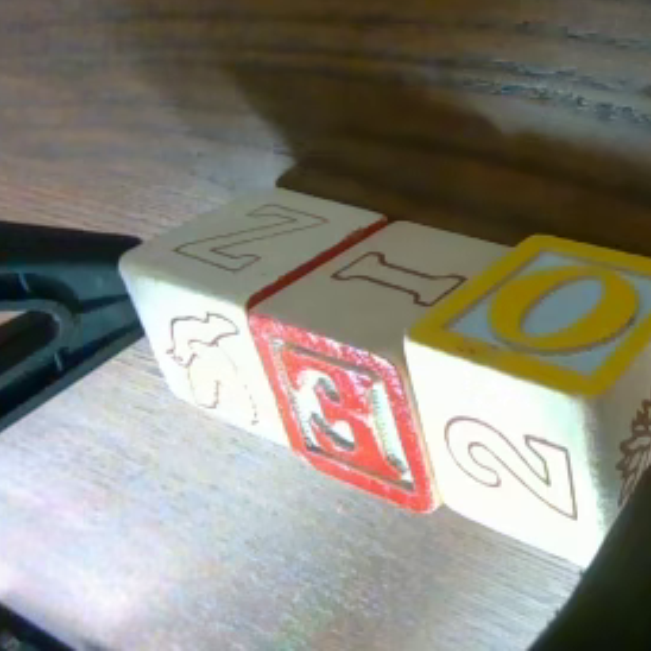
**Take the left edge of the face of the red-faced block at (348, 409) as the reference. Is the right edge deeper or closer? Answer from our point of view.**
Closer.

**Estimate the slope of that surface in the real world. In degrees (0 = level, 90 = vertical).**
1 degree.

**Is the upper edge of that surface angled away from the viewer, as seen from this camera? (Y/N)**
N

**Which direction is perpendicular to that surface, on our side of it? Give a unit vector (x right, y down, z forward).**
[-0.71, 0.51, -0.49]

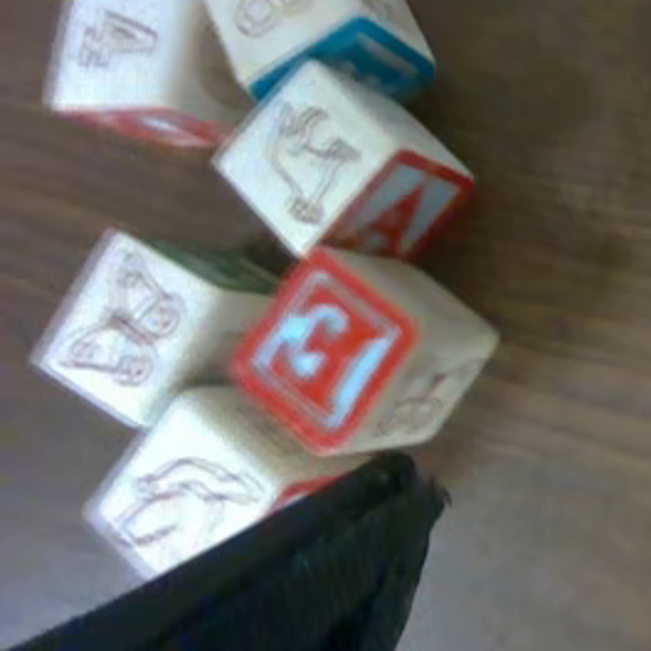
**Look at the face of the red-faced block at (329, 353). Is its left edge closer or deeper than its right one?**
Deeper.

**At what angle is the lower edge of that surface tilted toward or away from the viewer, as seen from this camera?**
2 degrees toward.

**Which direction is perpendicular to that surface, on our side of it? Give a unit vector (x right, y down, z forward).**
[-0.60, -0.06, -0.80]

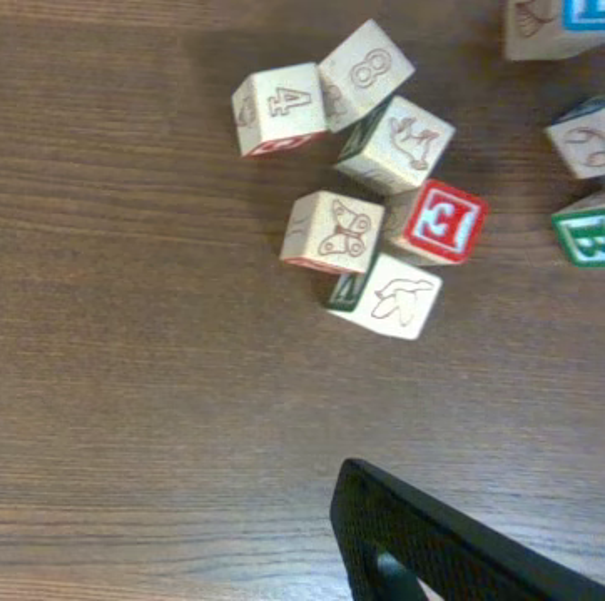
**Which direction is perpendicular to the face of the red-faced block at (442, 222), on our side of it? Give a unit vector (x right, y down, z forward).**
[0.38, 0.00, -0.93]

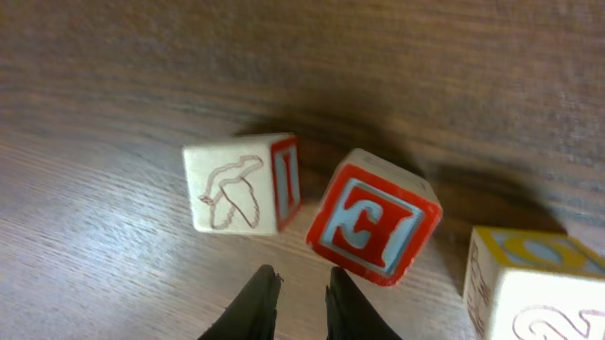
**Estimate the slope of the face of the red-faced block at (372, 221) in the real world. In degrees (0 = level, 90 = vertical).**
1 degree.

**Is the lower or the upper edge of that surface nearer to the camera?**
Upper.

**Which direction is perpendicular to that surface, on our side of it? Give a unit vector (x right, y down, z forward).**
[-0.25, 0.17, -0.95]

